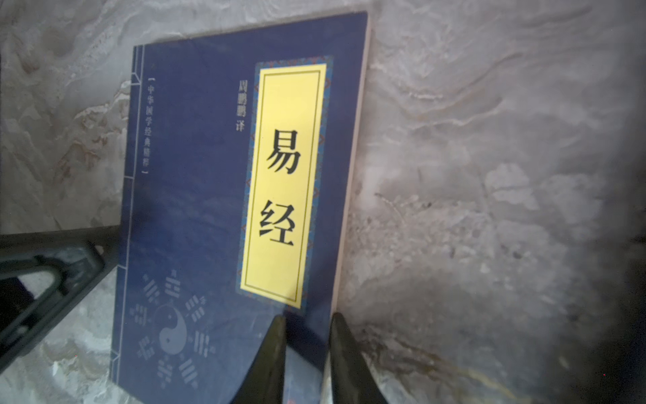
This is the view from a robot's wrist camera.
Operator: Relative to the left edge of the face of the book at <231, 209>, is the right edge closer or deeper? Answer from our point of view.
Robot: Closer.
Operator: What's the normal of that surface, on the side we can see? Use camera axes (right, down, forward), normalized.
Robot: (-0.33, 0.01, -0.94)
